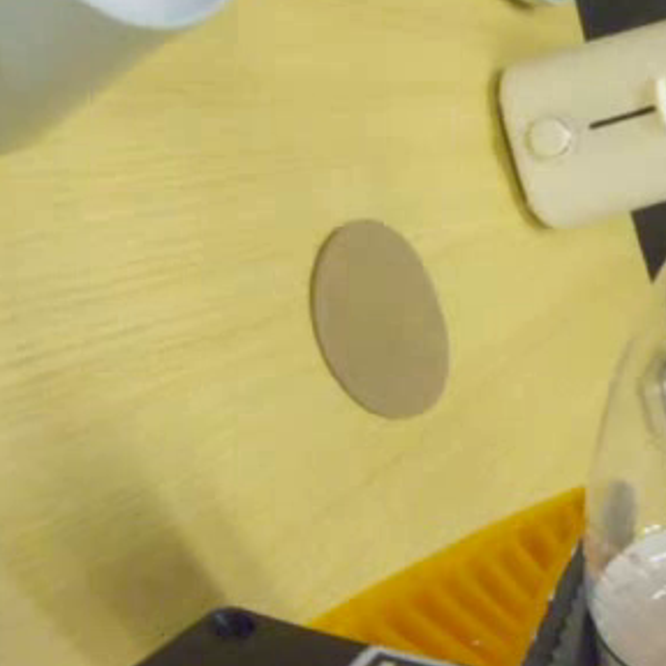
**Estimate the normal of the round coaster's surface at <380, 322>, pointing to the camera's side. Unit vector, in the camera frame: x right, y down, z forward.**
(0.73, -0.15, -0.67)

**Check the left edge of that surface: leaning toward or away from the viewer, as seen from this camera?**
Toward

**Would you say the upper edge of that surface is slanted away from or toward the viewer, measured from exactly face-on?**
Away

